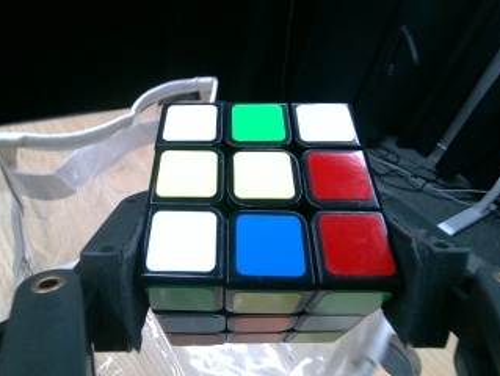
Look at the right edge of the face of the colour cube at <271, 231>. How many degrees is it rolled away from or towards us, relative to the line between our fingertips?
1 degree away

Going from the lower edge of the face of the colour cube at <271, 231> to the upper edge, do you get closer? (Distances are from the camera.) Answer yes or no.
no

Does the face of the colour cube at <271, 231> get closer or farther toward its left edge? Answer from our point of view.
closer

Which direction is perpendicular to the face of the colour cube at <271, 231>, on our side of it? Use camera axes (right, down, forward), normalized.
(0.07, -0.57, -0.82)

